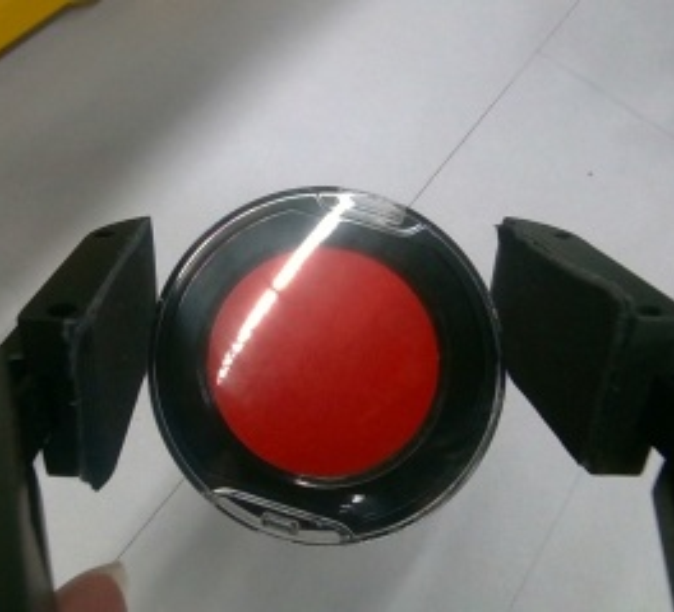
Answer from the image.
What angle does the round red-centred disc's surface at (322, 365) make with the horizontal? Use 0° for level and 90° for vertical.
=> 11 degrees.
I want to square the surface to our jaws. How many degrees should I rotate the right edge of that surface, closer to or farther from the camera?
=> 0 degrees.
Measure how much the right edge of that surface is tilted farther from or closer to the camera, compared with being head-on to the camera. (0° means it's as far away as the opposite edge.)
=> Farther by 4 degrees.
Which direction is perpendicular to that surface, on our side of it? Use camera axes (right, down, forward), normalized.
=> (0.09, -0.20, -0.98)
